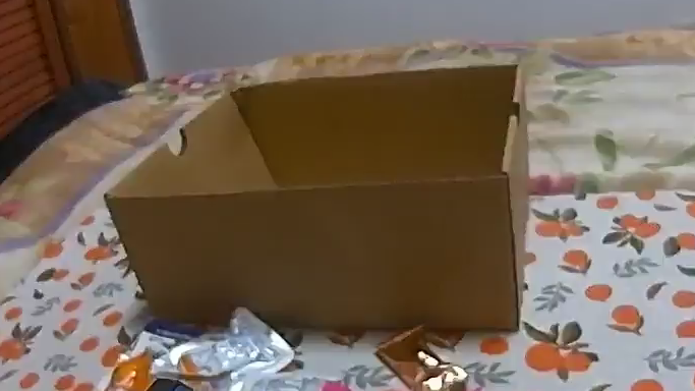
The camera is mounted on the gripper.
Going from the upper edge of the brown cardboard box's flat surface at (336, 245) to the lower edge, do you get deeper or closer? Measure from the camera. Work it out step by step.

Normal (right, down, forward): (-0.26, 0.52, -0.82)
Result: deeper

